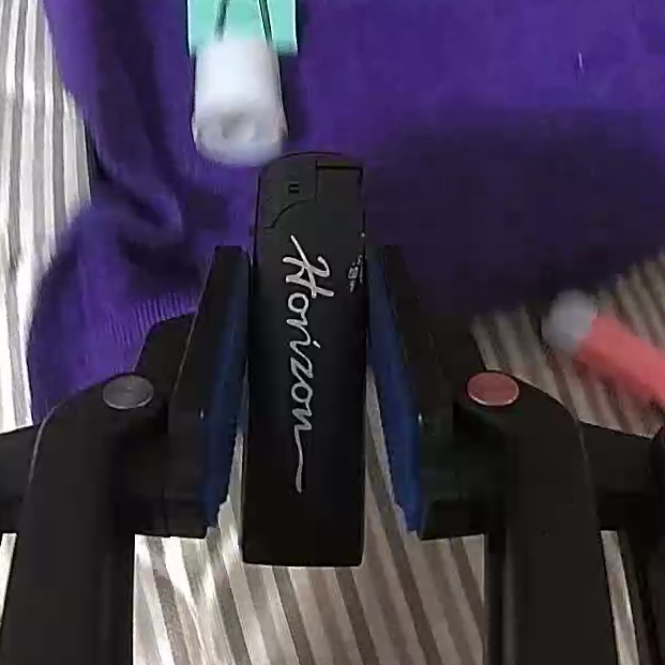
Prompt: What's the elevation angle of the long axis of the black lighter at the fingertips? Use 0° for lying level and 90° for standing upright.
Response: 6°

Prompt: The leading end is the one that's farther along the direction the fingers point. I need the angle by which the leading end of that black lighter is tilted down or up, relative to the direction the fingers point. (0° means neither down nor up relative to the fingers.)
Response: up by 41°

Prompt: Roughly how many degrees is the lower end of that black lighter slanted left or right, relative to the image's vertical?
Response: left by 2°

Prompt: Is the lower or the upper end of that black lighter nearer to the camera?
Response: lower

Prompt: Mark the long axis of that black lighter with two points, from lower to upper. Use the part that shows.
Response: 299,565 and 314,153

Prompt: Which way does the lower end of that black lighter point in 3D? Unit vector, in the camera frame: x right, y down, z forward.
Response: (-0.02, 0.97, -0.23)

